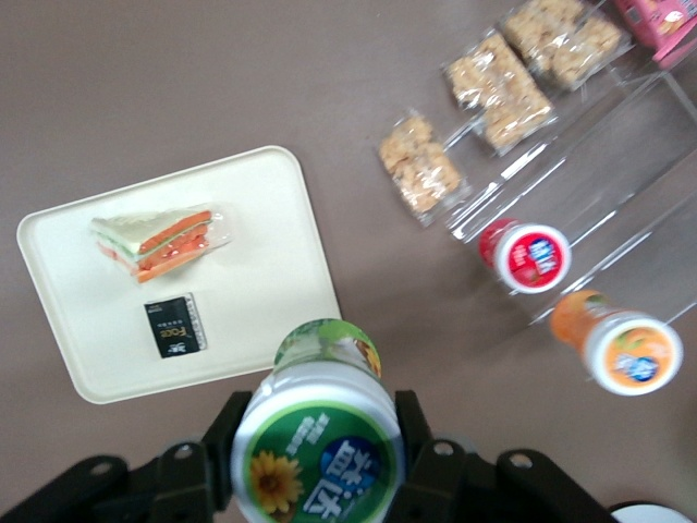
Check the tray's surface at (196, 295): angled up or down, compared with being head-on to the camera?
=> down
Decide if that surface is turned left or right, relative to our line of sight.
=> left
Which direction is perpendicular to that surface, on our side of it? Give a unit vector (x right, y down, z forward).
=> [-0.09, 0.16, -0.98]
